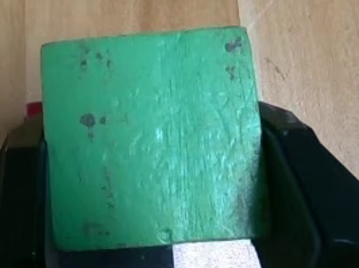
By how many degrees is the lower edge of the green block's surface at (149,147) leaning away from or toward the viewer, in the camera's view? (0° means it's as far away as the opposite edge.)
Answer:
4 degrees toward
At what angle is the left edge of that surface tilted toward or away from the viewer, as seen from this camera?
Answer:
2 degrees toward
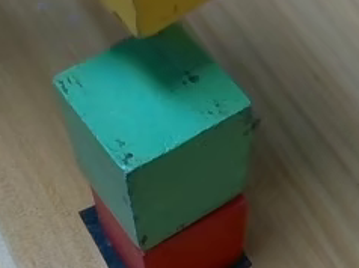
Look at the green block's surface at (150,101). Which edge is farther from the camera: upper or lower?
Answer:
Upper
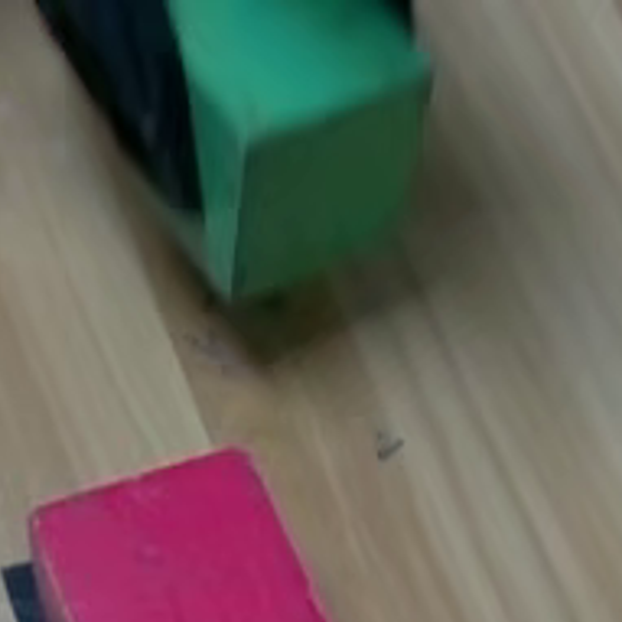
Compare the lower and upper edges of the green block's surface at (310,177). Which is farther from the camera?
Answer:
Lower
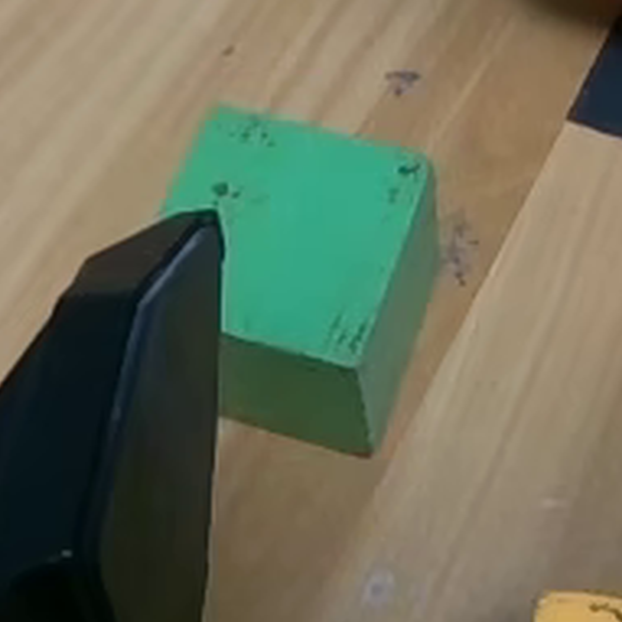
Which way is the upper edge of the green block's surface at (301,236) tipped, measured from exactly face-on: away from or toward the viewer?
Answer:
Away
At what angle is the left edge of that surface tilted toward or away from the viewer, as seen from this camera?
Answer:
6 degrees away
